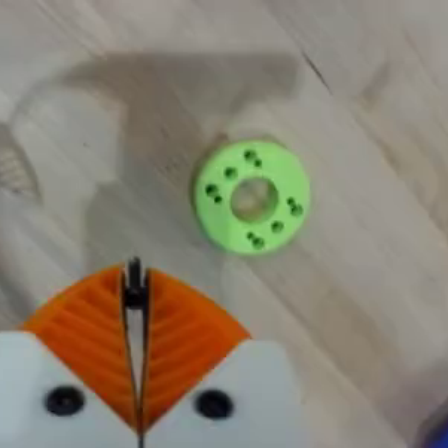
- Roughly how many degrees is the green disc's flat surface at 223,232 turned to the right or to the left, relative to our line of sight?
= 12 deg to the right
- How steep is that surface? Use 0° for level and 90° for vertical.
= 1 deg
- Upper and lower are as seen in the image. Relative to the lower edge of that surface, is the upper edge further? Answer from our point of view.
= No
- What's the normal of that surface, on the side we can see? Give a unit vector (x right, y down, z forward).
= [0.21, 0.23, -0.95]
